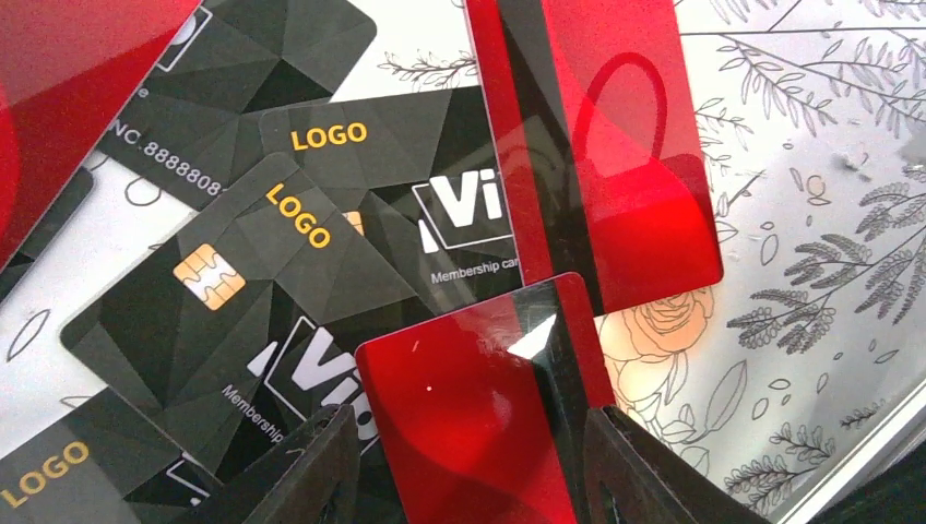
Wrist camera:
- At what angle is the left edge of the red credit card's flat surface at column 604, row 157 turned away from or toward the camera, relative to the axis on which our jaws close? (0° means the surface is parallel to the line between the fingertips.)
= Toward the camera by 15 degrees
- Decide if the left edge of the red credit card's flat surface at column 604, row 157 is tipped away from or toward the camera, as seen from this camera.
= Toward the camera
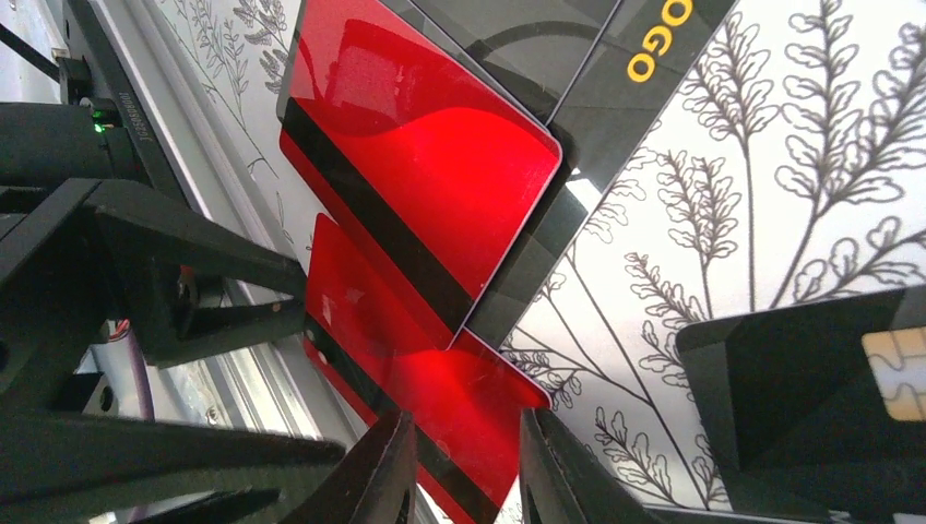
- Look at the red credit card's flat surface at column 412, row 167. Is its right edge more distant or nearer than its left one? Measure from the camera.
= Nearer
